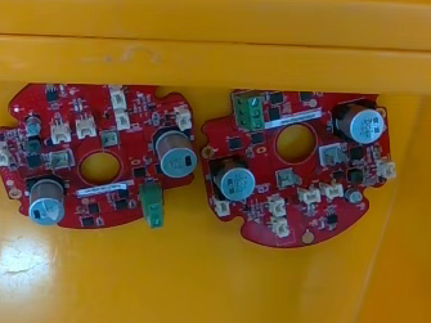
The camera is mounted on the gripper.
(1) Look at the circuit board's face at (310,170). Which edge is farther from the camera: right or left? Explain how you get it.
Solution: Normal (right, down, forward): x=0.24, y=0.29, z=-0.93
Result: The right edge.
